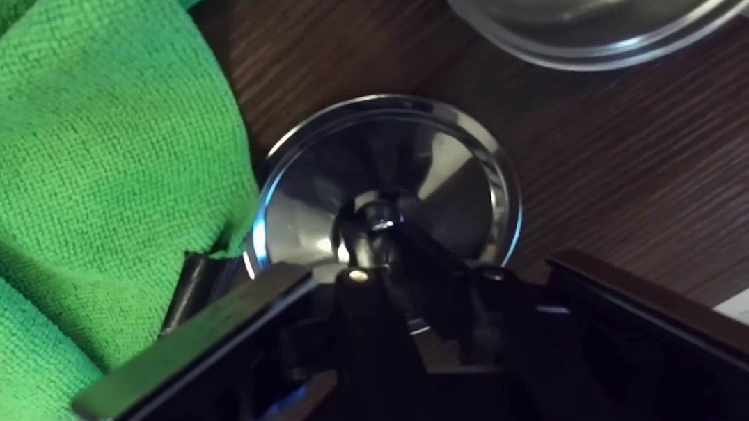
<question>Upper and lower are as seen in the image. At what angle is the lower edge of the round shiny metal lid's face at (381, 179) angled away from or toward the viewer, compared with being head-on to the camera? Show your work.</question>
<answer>Normal (right, down, forward): x=0.16, y=0.46, z=-0.87
Result: Away from the viewer by 25°.</answer>
